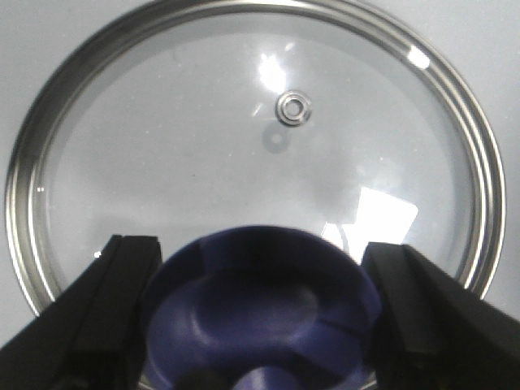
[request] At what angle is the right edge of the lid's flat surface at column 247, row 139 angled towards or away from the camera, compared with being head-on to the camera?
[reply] 1° towards
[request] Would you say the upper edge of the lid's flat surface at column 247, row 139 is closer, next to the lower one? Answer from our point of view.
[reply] yes
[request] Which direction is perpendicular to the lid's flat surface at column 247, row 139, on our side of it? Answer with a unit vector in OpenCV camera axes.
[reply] (0.01, 0.35, -0.93)
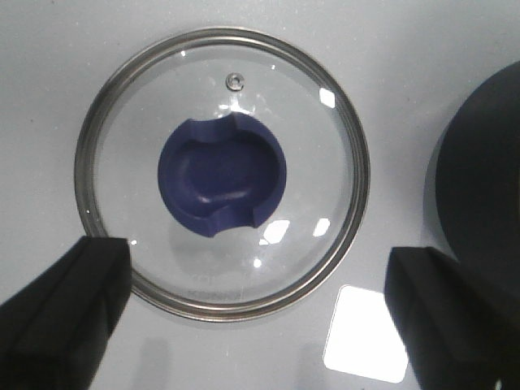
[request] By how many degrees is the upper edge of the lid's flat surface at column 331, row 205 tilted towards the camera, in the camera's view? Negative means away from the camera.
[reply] 4
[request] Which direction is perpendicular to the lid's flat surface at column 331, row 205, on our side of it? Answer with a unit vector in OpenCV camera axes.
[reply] (0.05, 0.04, -1.00)
